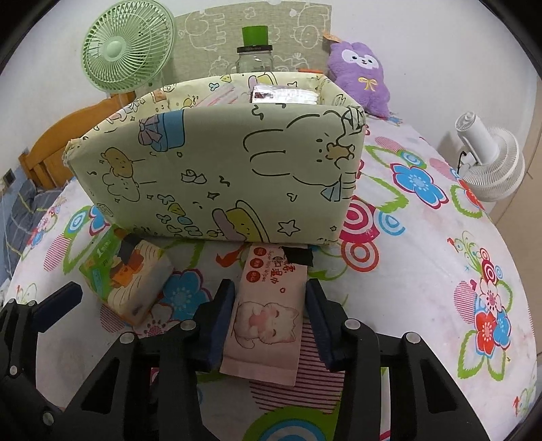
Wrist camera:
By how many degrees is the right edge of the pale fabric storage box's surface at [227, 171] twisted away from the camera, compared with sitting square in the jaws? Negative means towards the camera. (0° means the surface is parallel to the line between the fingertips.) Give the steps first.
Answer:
Normal (right, down, forward): [-0.07, 0.74, -0.67]
Line between the fingertips: [1.00, 0.00, 0.01]
Result: -4
